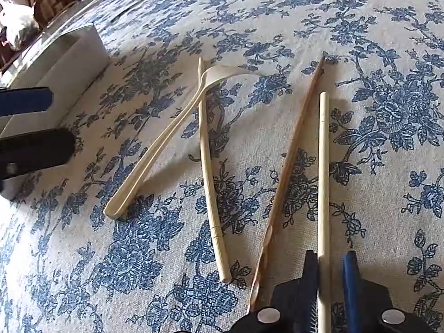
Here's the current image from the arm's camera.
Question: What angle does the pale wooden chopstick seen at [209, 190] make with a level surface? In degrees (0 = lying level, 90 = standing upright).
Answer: 1 degree

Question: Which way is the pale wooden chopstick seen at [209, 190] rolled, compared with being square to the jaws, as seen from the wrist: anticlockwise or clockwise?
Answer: anticlockwise

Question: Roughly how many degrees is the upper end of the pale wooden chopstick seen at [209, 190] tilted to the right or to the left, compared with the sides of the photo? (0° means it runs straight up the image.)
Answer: 8 degrees to the left

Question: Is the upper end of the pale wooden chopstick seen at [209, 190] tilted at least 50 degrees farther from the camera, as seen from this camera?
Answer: no

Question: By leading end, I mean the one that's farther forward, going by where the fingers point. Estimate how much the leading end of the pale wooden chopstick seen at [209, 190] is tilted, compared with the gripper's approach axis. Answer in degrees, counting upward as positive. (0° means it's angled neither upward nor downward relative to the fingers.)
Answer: 46

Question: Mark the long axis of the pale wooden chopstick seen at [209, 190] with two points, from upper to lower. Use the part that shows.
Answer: [201, 97] and [226, 282]

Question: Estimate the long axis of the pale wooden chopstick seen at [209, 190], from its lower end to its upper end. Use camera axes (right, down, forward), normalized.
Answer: x=-0.13, y=-0.78, z=0.62

